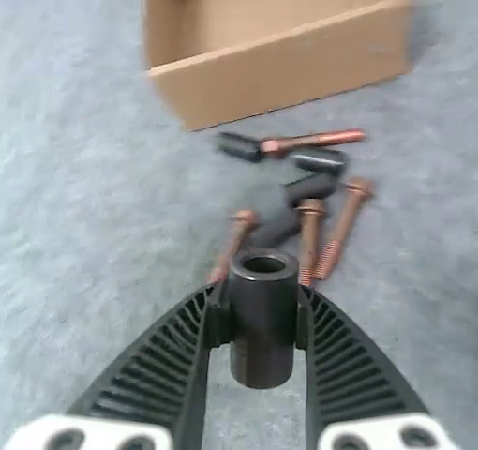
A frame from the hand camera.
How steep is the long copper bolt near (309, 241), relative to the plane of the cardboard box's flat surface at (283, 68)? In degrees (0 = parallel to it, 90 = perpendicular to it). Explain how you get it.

Ends: lower (305, 285); upper (313, 198)
Axis, upper to lower (right, down, forward): x=-0.14, y=0.94, z=-0.31
Other normal: x=0.09, y=0.87, z=-0.48
Result: 73°

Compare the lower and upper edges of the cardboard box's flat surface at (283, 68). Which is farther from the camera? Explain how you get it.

Normal (right, down, forward): x=0.09, y=0.87, z=-0.48
Result: the lower edge

